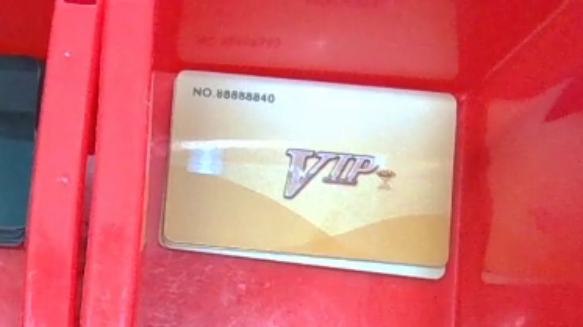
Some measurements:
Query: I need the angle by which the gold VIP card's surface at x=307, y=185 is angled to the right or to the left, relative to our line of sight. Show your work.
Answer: Normal (right, down, forward): [0.26, -0.36, -0.89]
Result: 17° to the right
